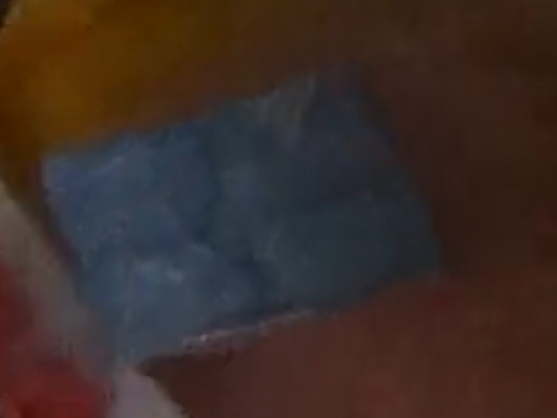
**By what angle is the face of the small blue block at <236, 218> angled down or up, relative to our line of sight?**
down by 3 degrees

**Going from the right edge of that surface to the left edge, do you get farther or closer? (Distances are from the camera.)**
farther

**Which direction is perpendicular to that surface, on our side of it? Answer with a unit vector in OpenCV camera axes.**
[-0.25, 0.04, -0.97]

